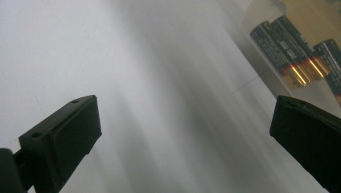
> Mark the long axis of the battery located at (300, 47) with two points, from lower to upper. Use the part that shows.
(324, 77) and (277, 18)
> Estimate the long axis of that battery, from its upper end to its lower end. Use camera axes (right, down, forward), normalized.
[0.49, 0.85, -0.19]
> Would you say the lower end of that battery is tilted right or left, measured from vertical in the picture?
Right.
